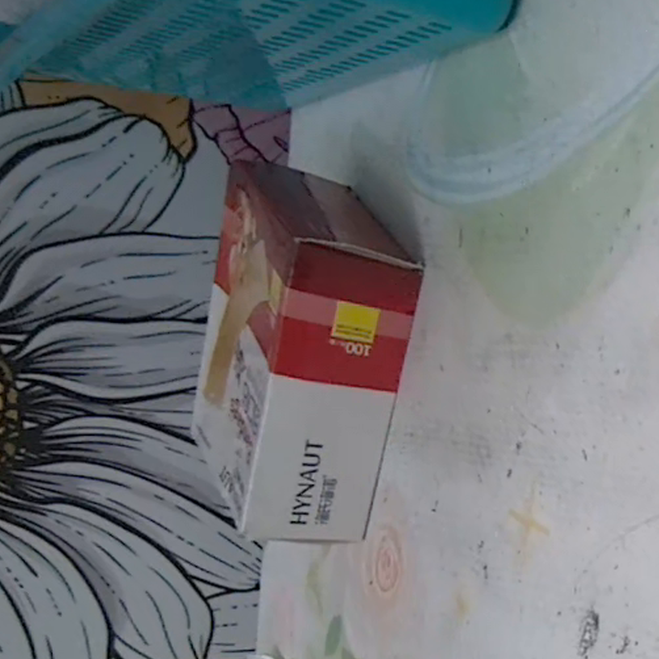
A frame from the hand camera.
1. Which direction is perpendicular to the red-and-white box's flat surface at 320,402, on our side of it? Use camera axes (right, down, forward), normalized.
[0.19, 0.34, -0.92]
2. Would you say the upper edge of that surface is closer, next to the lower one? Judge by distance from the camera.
Yep.
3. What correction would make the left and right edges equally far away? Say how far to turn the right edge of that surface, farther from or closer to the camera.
Turn it closer to the camera by 12 deg.
